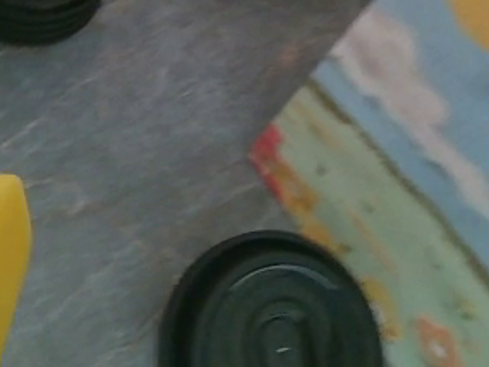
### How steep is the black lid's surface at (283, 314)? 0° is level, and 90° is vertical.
3 deg

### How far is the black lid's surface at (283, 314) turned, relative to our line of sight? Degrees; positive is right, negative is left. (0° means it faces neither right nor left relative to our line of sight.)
18

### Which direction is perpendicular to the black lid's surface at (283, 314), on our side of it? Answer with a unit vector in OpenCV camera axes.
[0.27, -0.21, -0.94]

